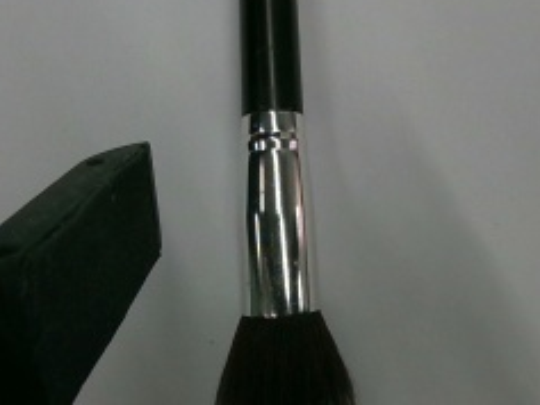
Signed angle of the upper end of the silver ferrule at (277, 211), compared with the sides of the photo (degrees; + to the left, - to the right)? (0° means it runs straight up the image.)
2
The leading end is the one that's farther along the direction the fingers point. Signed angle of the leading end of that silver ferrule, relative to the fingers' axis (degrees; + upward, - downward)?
59
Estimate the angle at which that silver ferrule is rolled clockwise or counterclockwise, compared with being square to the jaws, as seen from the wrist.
5° CCW
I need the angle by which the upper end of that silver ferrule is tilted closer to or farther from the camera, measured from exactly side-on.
5° farther
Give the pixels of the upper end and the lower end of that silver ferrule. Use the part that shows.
(273, 112) and (282, 316)
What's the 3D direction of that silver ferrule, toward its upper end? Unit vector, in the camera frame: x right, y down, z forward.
x=-0.05, y=-0.99, z=0.10
